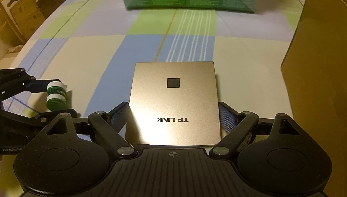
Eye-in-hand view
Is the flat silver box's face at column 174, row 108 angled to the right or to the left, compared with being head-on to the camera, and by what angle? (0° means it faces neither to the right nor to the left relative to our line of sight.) 4 degrees to the left
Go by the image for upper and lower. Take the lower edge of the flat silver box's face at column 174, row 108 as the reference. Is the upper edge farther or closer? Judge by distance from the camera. Farther
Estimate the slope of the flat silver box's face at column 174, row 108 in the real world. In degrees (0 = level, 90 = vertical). 7 degrees
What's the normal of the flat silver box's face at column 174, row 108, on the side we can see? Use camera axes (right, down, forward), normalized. x=-0.06, y=-0.37, z=-0.93
